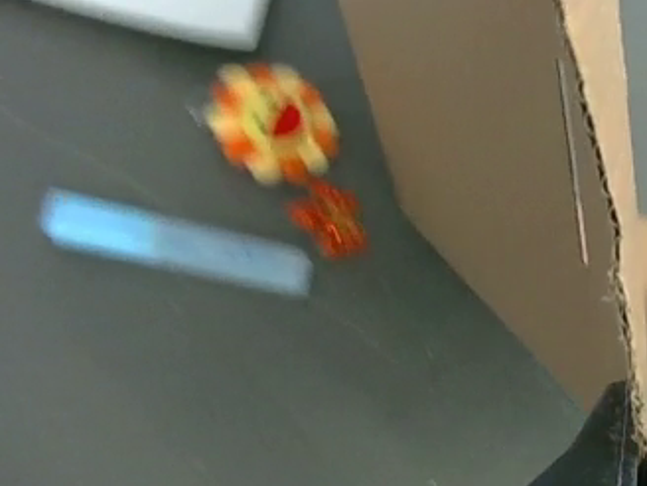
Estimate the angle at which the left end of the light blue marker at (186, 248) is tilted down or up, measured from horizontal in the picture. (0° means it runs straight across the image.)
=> 13 degrees up
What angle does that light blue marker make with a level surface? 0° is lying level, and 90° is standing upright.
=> 2 degrees
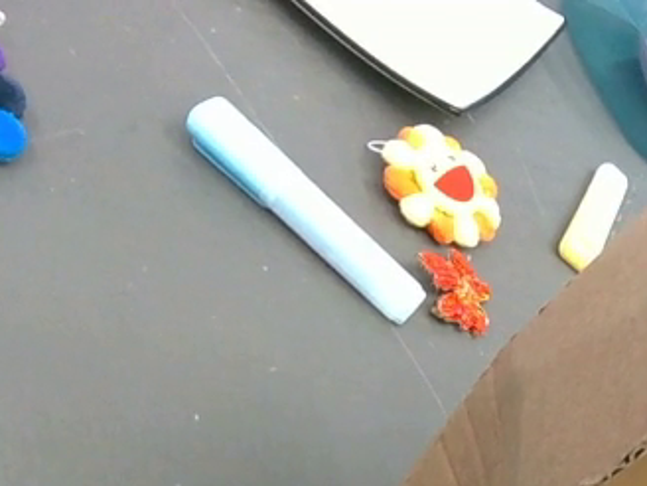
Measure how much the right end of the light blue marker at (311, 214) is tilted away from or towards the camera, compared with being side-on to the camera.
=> 9 degrees towards the camera
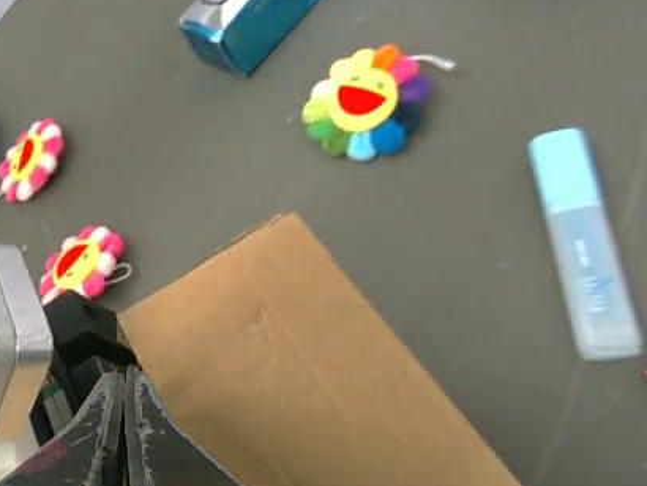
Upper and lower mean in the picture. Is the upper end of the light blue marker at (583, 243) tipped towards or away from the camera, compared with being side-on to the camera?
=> away from the camera
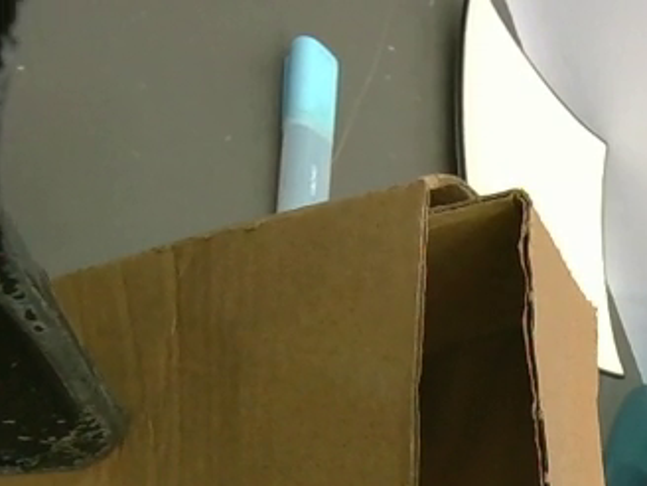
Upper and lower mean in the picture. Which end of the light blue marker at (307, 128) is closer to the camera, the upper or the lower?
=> the lower end
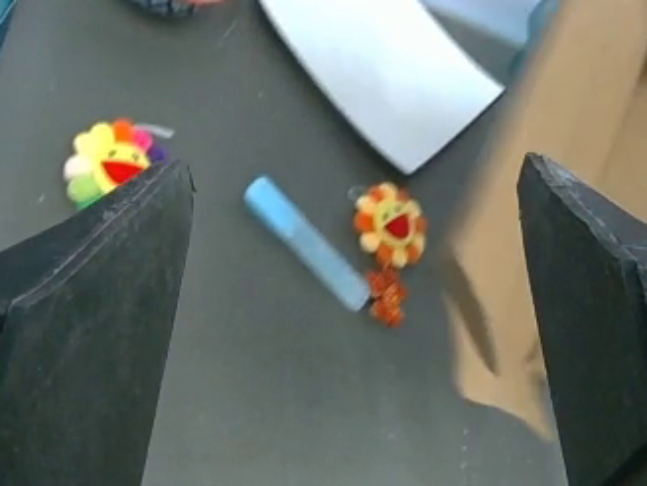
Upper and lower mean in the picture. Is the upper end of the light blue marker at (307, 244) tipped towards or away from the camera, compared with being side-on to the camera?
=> towards the camera
